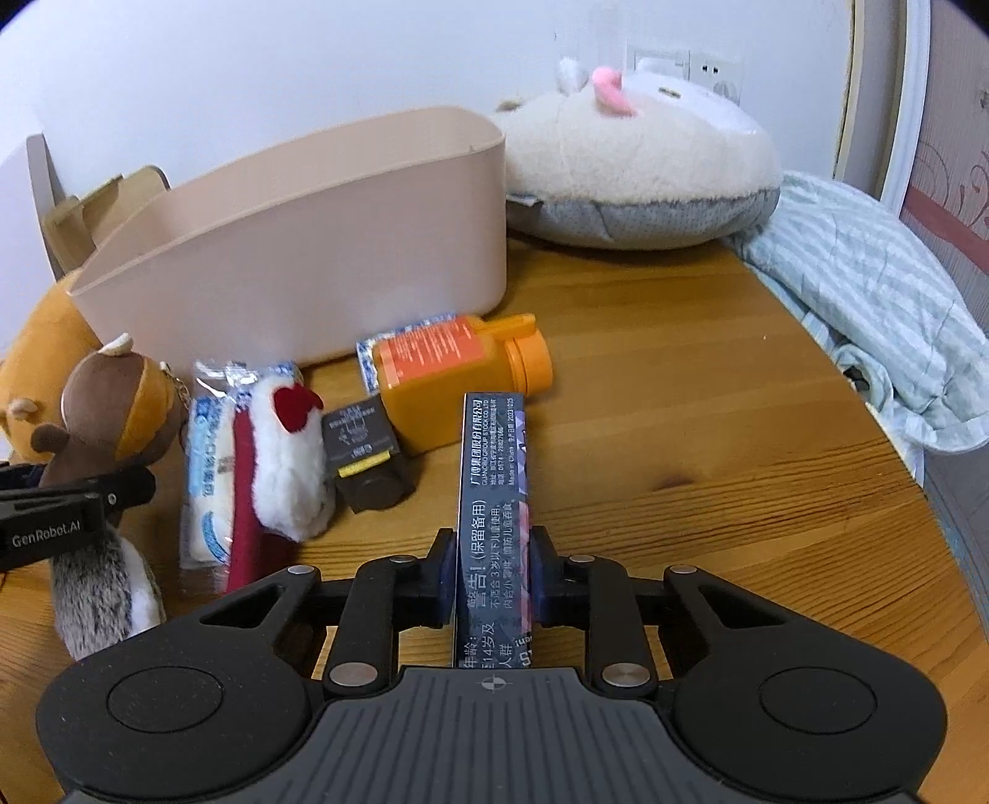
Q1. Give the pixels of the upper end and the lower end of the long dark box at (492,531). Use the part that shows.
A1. (494,392) and (491,668)

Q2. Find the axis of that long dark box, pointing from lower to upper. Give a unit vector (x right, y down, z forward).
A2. (0.01, -0.74, 0.68)

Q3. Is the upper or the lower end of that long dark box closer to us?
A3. lower

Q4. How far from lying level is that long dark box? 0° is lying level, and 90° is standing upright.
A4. 2 degrees

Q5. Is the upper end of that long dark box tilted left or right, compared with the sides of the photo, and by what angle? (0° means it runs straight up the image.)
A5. right by 1 degree

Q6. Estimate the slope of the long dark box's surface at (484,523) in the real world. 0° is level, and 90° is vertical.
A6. 3 degrees

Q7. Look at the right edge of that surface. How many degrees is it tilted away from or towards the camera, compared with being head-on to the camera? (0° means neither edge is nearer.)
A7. towards by 3 degrees

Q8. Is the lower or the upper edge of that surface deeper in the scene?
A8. upper

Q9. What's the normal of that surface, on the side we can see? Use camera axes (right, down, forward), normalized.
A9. (-0.04, -0.68, -0.74)

